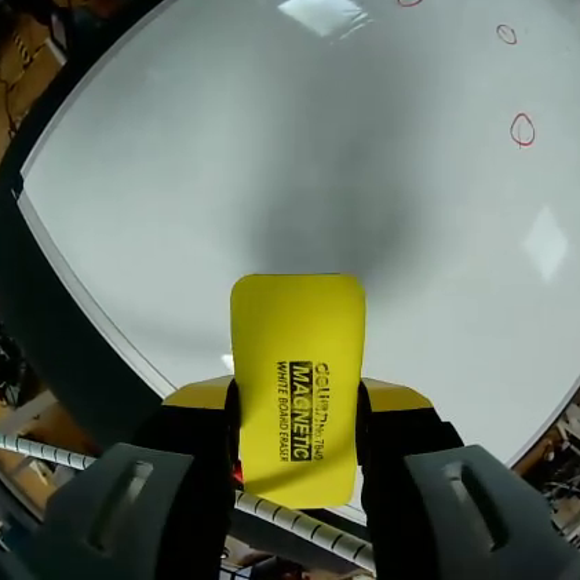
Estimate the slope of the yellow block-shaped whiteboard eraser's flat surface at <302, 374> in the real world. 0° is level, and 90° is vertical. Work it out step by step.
Normal (right, down, forward): (-0.02, 0.02, -1.00)
Up: (-0.04, 0.17, -0.98)
Result: 9°
